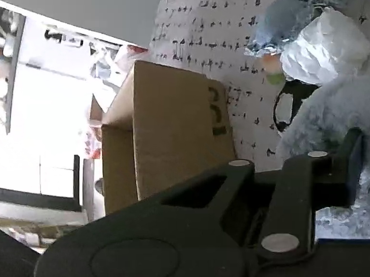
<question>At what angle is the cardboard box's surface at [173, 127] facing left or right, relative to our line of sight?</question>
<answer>22° right</answer>
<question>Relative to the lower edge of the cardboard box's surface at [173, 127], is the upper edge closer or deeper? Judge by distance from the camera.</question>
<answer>deeper</answer>
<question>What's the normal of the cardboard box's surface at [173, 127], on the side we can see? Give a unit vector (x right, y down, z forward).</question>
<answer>x=0.36, y=-0.36, z=-0.86</answer>
